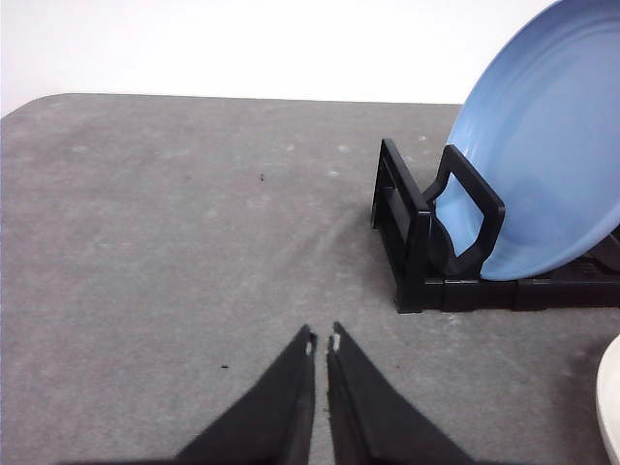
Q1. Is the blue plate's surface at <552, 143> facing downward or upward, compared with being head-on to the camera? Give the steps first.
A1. Normal (right, down, forward): x=-0.95, y=-0.25, z=-0.20
Result: up

